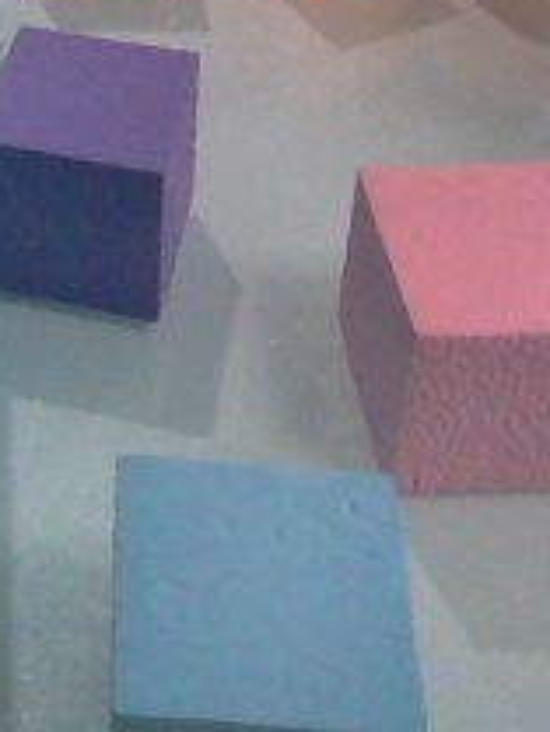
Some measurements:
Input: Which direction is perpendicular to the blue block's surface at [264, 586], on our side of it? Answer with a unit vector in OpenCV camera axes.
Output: (0.10, -0.62, -0.78)
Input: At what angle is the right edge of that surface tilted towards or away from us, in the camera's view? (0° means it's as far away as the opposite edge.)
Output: away from us by 6°
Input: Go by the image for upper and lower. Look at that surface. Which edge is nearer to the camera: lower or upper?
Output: the lower edge
